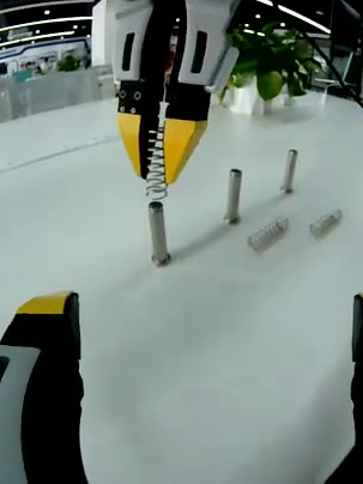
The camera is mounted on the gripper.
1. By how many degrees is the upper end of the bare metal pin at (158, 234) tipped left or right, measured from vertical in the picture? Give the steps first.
Ends: upper (155, 202); lower (162, 266)
Result: 6 degrees left
